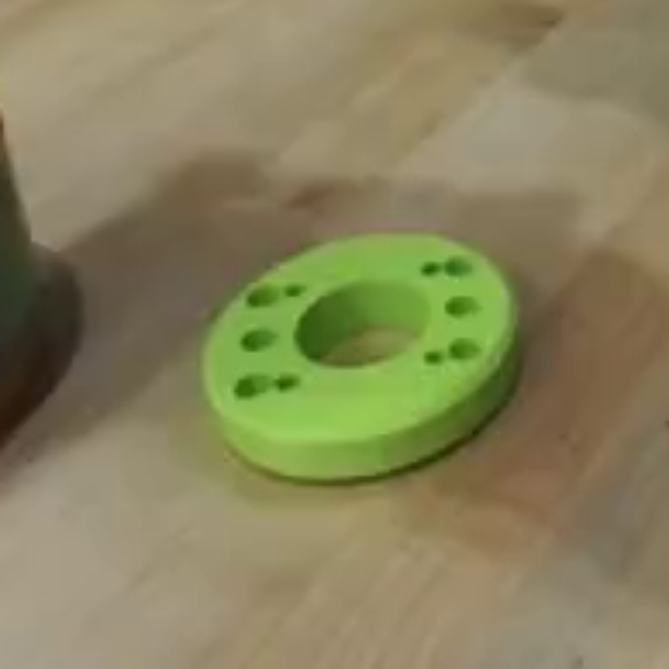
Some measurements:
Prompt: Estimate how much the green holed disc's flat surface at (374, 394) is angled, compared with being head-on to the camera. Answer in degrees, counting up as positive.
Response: 45

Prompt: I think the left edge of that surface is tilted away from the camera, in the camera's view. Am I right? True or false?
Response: True.

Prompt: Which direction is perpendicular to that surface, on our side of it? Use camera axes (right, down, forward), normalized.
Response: (-0.19, -0.73, -0.66)

